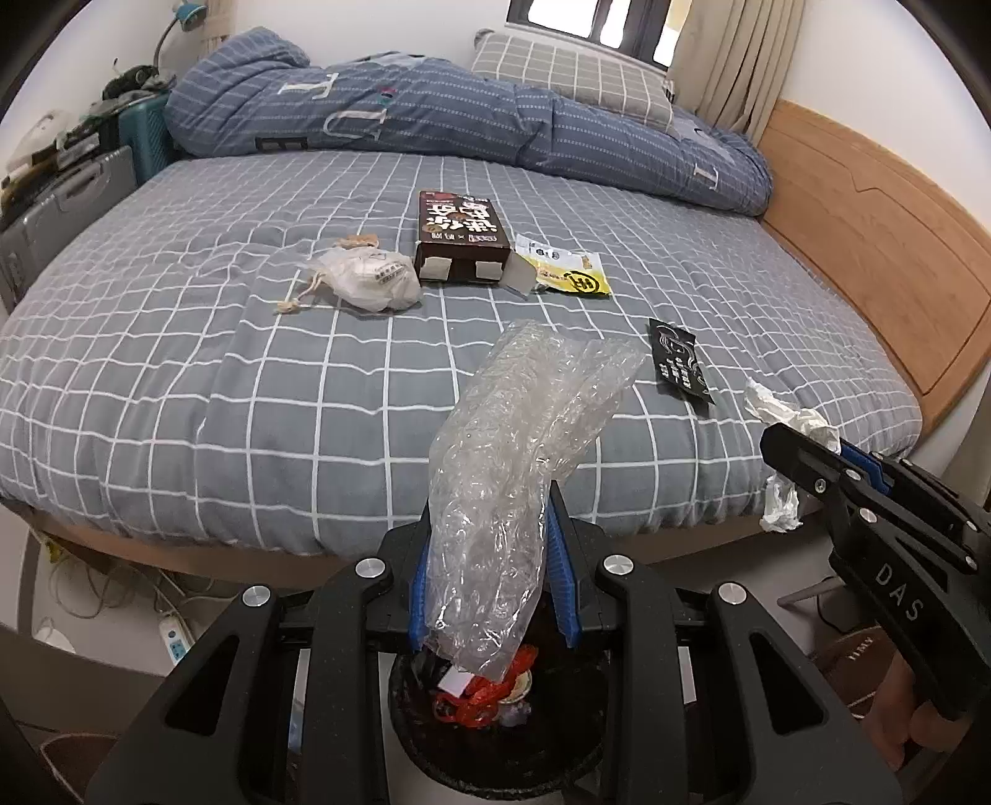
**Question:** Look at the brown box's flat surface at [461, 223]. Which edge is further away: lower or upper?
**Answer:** the upper edge

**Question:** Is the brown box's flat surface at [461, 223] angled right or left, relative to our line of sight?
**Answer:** right

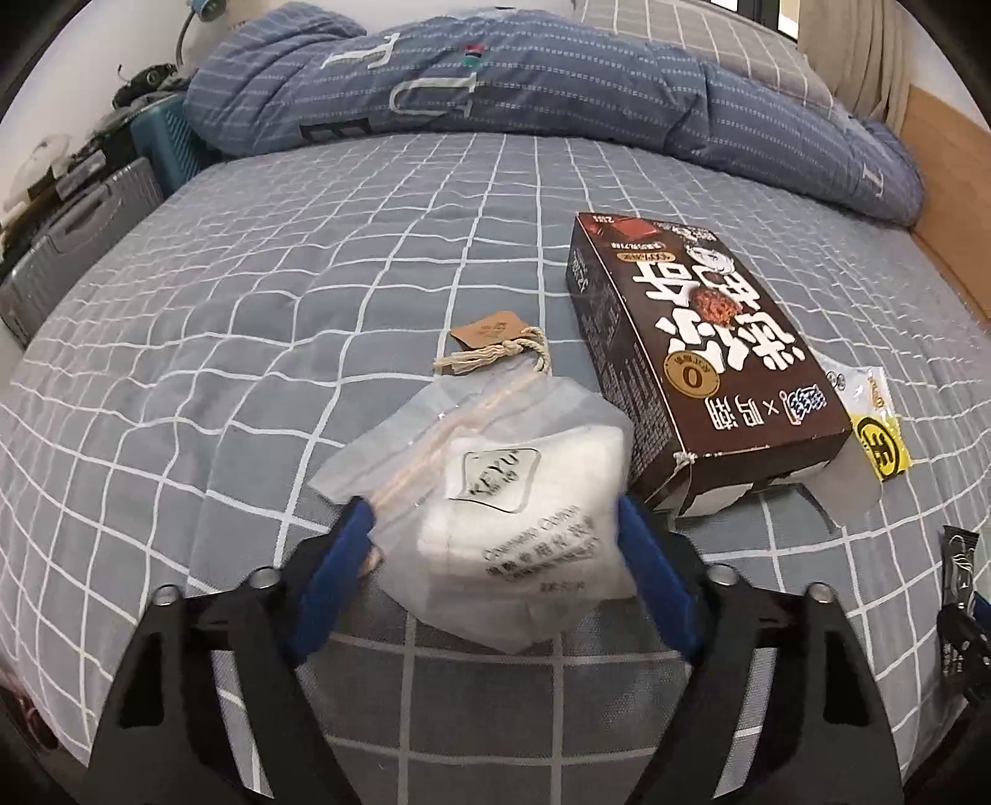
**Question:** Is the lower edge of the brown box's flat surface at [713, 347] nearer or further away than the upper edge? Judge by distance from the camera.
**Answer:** nearer

